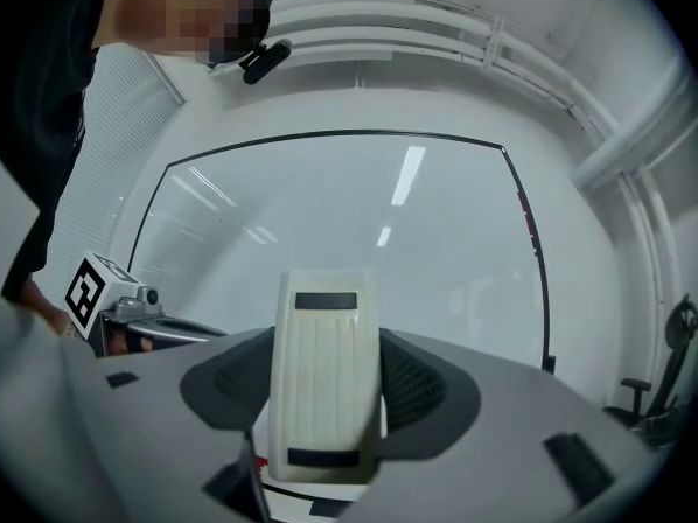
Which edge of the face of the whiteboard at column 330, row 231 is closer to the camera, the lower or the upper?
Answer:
The lower edge.
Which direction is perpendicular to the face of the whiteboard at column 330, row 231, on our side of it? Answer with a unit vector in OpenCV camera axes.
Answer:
(-0.02, -0.21, -0.98)
